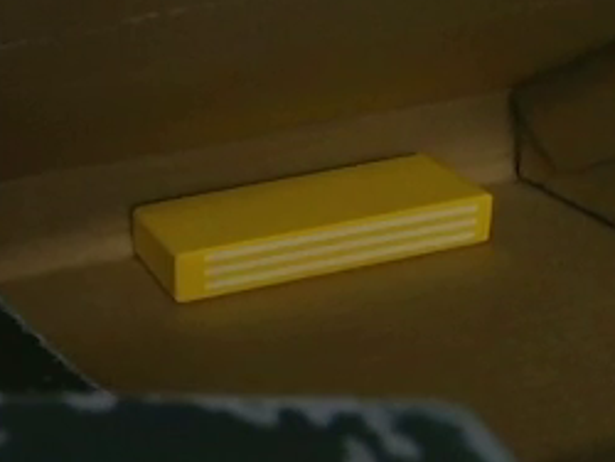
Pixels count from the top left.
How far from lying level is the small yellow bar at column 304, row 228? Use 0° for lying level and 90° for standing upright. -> 2 deg
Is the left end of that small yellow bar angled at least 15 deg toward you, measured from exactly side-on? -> yep
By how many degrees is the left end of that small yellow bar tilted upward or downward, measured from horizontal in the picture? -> down by 12 deg
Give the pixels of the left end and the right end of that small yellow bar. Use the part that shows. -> column 138, row 262 and column 489, row 190
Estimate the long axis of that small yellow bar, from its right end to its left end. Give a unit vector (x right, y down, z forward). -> x=-0.89, y=0.21, z=-0.40
